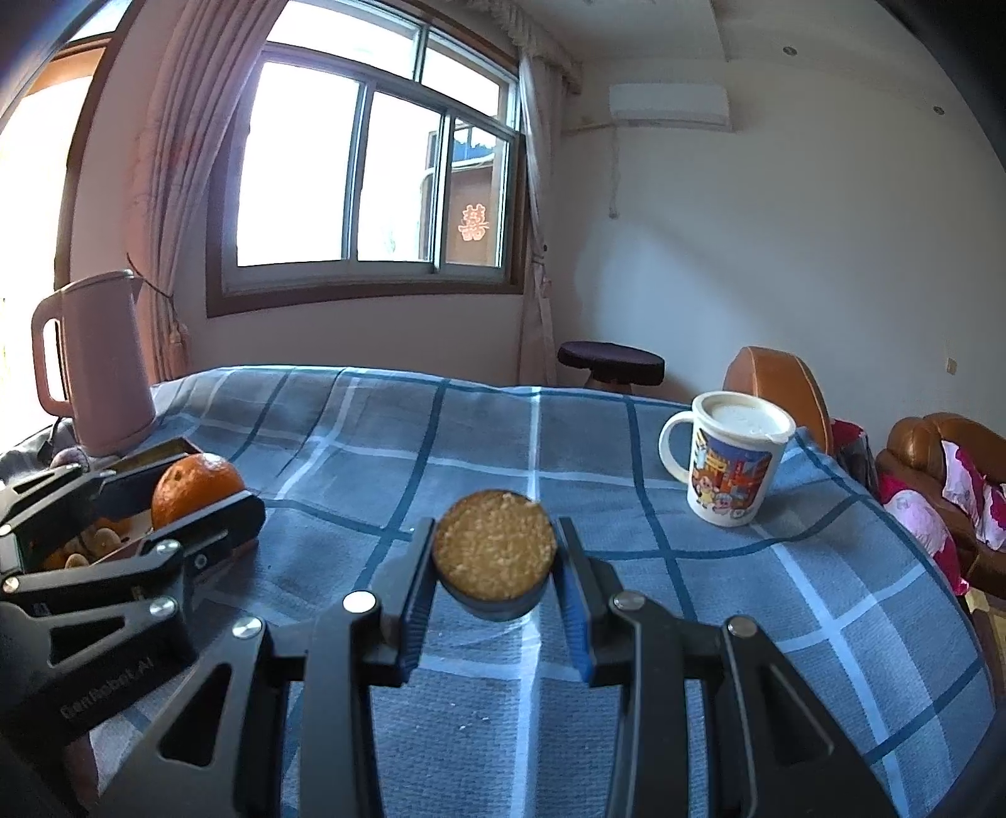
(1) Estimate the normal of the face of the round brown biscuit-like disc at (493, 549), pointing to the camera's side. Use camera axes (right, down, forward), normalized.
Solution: (-0.04, -0.68, -0.73)
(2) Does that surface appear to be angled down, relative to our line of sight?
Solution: No.
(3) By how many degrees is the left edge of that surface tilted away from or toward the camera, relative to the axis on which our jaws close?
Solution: Away by 4 deg.
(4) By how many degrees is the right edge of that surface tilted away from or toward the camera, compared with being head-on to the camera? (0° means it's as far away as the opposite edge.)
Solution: Toward by 4 deg.
